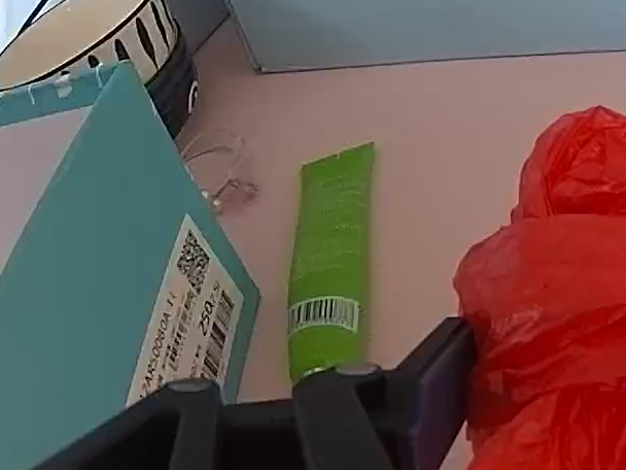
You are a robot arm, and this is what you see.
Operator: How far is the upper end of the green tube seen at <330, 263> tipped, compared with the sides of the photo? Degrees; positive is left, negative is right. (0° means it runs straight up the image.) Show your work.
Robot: Ends: upper <343, 139>; lower <321, 387>
Result: -5
